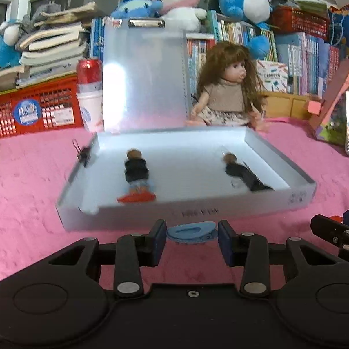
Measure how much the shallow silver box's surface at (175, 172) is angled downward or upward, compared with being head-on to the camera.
up by 59°
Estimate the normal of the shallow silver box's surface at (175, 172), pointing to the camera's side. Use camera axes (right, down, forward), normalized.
(0.01, -0.85, -0.52)
